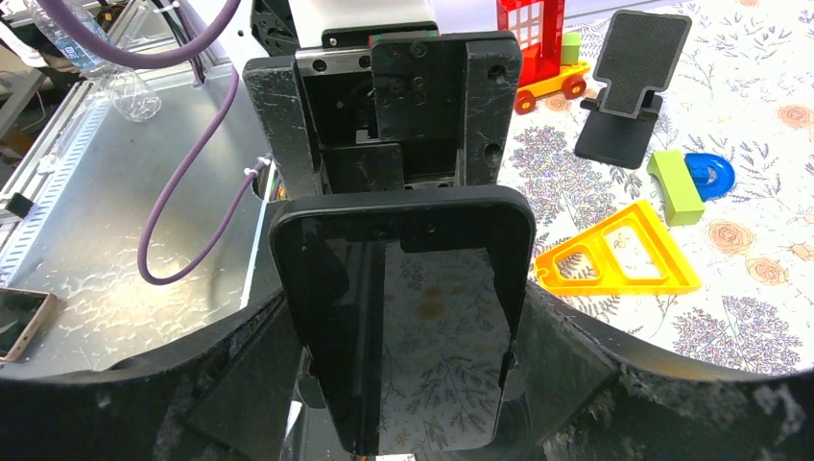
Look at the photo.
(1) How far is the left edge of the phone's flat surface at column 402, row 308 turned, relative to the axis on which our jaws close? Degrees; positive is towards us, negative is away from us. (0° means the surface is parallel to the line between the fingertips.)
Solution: 4
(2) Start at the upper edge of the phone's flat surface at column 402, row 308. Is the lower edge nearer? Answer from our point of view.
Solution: No
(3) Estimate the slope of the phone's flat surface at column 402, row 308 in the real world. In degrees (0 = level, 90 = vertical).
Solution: 65 degrees
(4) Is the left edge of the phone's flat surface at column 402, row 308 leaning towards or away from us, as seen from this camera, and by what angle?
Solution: 4 degrees towards
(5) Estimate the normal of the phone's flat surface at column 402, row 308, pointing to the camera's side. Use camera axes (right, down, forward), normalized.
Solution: [0.06, 0.49, -0.87]
